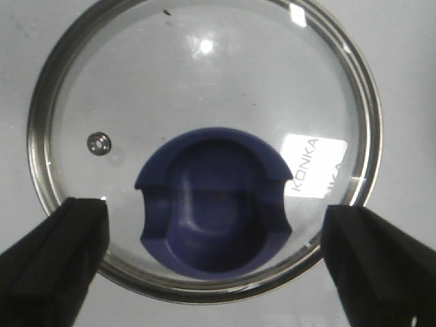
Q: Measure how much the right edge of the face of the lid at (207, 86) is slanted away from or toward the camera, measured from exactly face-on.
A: Away by 3°
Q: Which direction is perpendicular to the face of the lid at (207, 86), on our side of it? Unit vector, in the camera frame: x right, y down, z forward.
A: (0.08, 0.34, -0.94)
